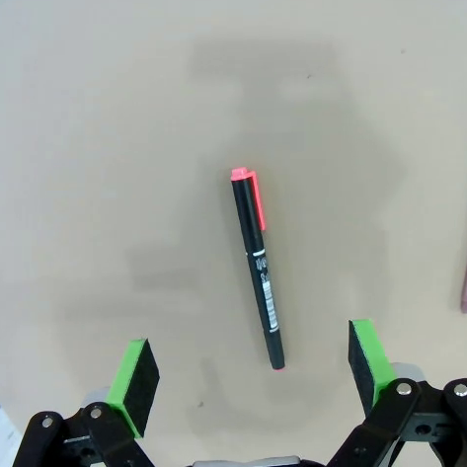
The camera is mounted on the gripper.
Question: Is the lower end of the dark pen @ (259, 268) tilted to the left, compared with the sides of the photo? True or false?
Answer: False.

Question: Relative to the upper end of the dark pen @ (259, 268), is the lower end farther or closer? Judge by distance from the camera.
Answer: Farther.

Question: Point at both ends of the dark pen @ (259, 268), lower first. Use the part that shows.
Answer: (276, 370) and (242, 167)

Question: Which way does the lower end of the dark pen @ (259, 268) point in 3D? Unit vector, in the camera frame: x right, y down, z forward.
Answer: x=0.18, y=0.94, z=0.28

